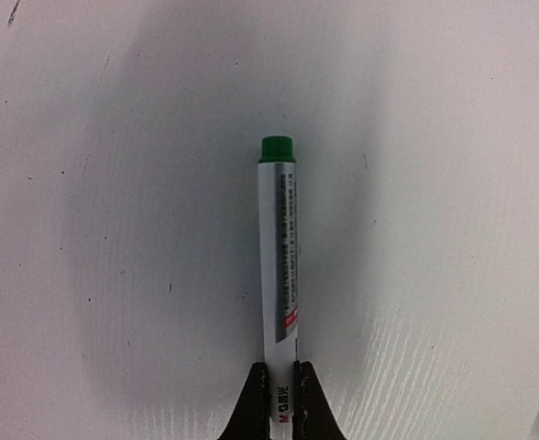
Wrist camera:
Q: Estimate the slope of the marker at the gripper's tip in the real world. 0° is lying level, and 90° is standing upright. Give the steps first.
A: Ends: upper (276, 136); lower (282, 439)
Axis, lower to upper (right, down, forward): x=-0.02, y=-1.00, z=-0.03
Up: x=0.06, y=0.05, z=-1.00
Result: 1°
